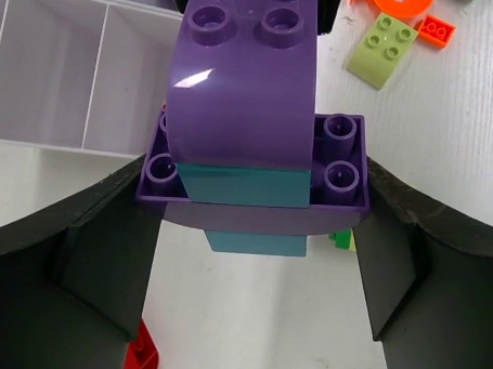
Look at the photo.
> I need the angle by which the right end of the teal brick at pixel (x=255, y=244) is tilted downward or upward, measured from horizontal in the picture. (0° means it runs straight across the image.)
3 degrees down.
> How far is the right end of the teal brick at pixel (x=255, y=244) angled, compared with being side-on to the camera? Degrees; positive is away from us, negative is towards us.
1
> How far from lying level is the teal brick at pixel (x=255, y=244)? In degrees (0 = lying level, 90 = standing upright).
9 degrees.
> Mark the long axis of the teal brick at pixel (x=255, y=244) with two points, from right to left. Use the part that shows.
(x=306, y=247) and (x=204, y=241)
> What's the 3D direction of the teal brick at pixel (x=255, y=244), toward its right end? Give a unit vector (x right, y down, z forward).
x=1.00, y=0.07, z=-0.01
